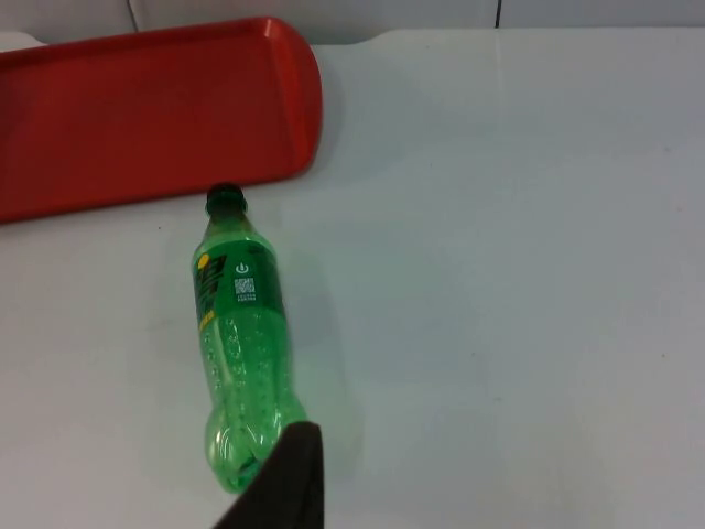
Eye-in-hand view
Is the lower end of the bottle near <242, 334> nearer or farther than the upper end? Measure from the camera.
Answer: Nearer.
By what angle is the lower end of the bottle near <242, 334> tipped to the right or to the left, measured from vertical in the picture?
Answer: To the right by 6°.
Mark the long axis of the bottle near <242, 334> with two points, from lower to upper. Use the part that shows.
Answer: <256, 489> and <226, 184>
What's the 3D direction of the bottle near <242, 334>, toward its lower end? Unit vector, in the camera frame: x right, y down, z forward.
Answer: (0.18, 0.78, -0.60)
